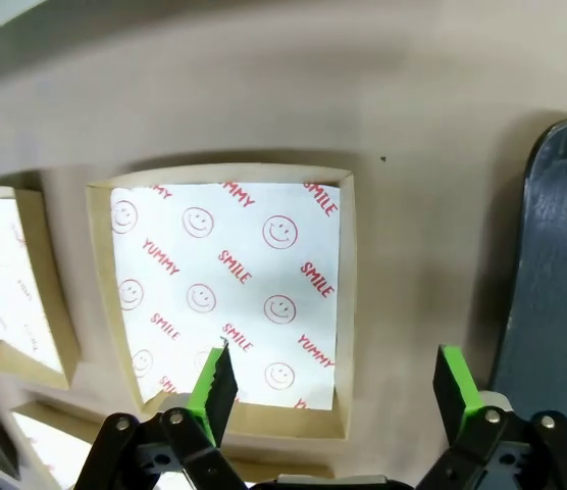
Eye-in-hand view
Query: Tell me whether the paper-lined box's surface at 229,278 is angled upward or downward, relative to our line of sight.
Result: down
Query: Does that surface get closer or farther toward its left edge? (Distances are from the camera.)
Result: farther
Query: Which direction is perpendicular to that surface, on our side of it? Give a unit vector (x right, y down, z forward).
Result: x=-0.19, y=0.28, z=-0.94
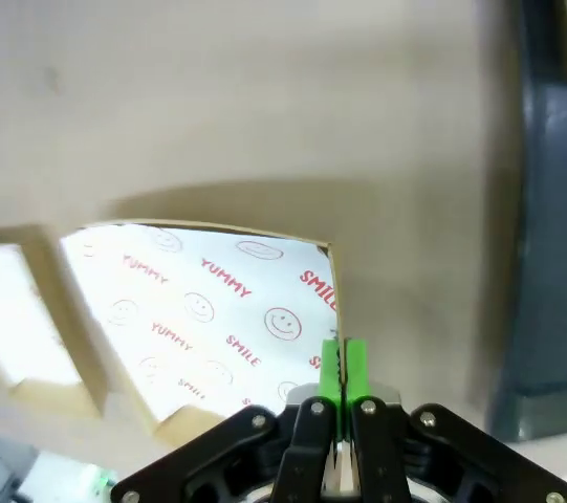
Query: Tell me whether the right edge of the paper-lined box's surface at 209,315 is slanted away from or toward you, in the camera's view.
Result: toward
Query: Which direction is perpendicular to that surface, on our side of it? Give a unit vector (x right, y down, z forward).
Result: x=-0.34, y=0.47, z=-0.82
